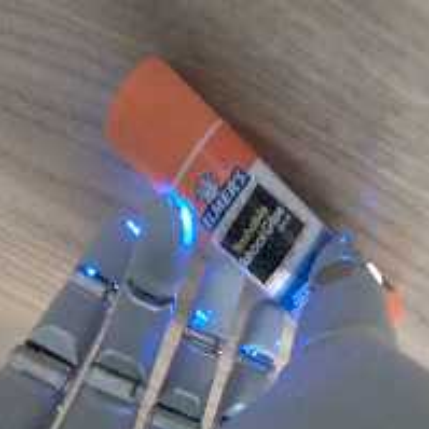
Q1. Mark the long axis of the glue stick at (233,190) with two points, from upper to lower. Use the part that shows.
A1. (131,72) and (321,292)

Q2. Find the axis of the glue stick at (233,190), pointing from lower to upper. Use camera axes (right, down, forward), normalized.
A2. [-0.68, -0.68, 0.27]

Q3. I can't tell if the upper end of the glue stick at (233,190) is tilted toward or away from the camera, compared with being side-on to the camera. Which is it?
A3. away

